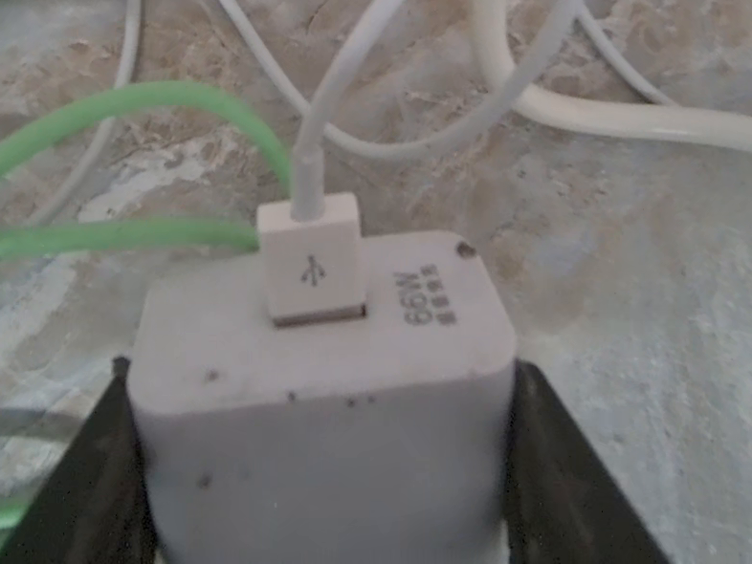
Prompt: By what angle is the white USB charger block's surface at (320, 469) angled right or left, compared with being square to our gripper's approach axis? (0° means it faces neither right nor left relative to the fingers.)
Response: right by 5 deg

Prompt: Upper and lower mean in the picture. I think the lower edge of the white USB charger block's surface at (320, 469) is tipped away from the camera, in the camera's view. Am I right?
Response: yes

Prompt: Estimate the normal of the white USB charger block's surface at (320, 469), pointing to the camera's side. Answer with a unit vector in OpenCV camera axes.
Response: (0.15, 0.49, -0.86)

